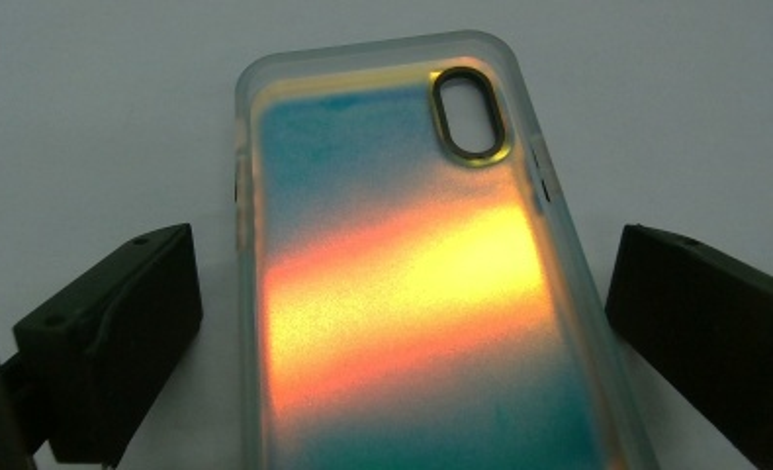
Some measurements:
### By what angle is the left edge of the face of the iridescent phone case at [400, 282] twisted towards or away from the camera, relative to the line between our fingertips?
Away by 2 deg.

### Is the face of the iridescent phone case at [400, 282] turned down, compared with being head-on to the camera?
No.

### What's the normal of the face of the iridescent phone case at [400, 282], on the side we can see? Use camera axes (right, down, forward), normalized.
x=0.03, y=-0.39, z=-0.92

